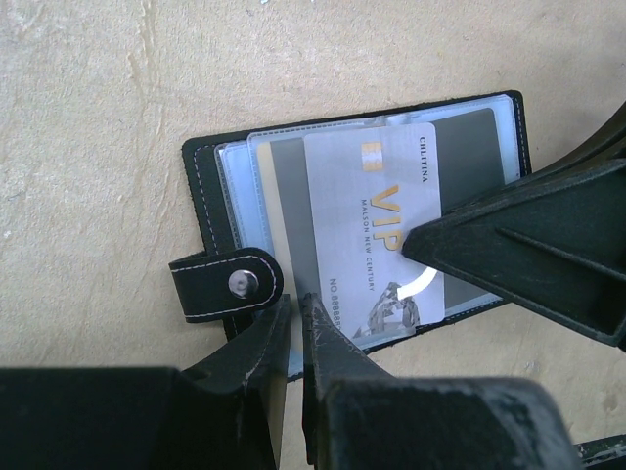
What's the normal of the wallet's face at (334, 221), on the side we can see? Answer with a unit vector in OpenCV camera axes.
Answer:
[0.27, 0.10, -0.96]
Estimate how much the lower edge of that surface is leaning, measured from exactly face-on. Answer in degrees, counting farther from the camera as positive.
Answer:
4
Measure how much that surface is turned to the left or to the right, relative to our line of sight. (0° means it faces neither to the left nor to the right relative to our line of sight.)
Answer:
19° right
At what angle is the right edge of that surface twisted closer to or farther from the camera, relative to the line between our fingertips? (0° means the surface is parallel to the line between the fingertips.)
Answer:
16° farther
